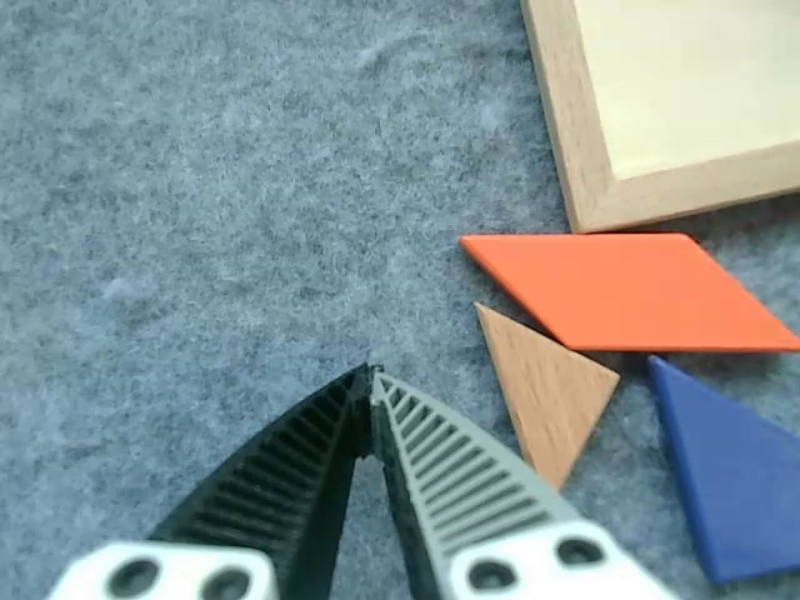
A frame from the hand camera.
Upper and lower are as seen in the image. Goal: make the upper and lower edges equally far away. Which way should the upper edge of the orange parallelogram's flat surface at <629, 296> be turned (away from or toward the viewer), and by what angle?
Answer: Turn it 5 degrees toward the viewer.
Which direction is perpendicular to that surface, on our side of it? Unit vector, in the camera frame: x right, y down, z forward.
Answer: (-0.12, -0.09, -0.99)
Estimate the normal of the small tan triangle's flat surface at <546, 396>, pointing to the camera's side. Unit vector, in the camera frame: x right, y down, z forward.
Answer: (-0.12, -0.08, -0.99)
